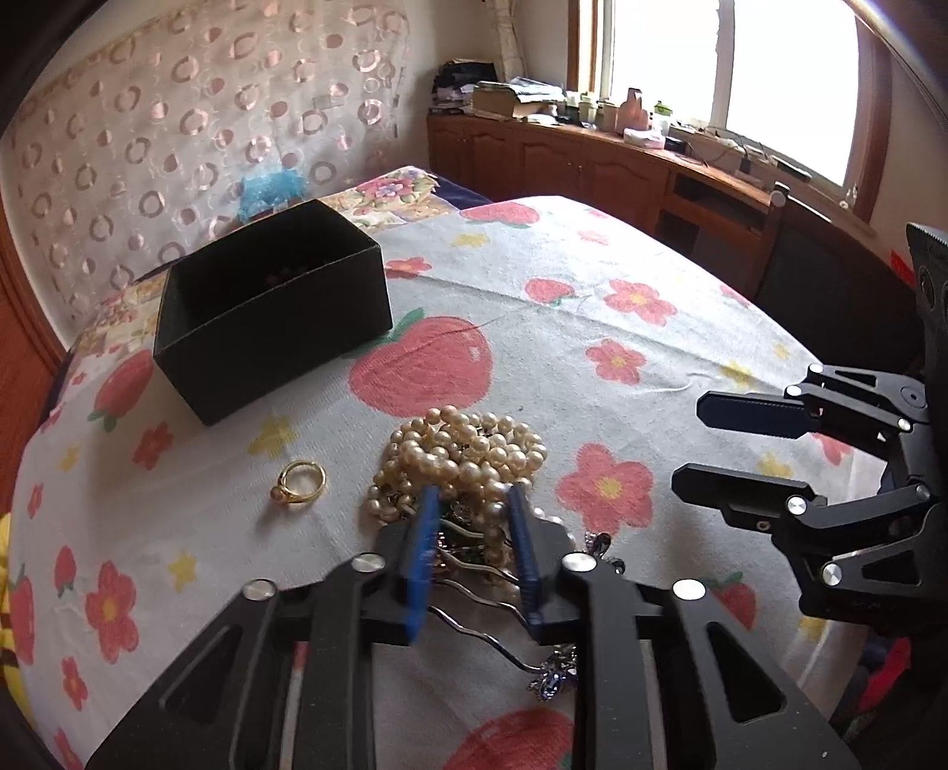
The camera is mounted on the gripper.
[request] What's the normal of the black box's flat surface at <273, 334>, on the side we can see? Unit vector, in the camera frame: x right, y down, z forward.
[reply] (0.59, 0.60, -0.53)
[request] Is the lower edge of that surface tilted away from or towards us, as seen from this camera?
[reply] away from us
